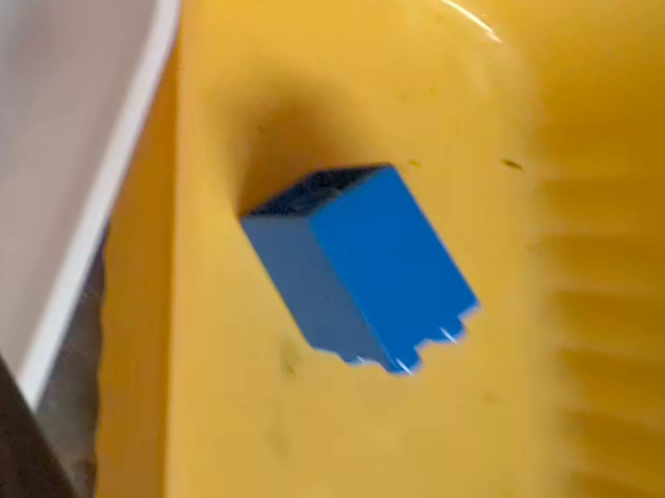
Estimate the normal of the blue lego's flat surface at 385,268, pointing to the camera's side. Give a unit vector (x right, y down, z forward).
x=0.57, y=-0.01, z=-0.82
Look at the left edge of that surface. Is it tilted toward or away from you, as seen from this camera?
Toward me
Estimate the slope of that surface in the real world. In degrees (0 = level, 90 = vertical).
1°
